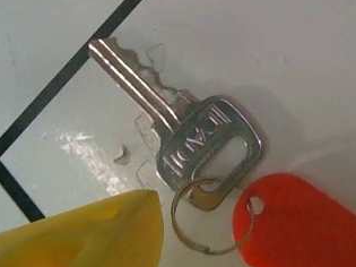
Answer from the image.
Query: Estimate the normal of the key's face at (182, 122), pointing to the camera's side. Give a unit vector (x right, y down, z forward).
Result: x=-0.38, y=-0.01, z=-0.93
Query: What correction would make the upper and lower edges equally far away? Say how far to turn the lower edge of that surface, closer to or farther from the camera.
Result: Turn it 2 degrees farther from the camera
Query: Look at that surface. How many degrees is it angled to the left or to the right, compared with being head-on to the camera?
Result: 22 degrees left
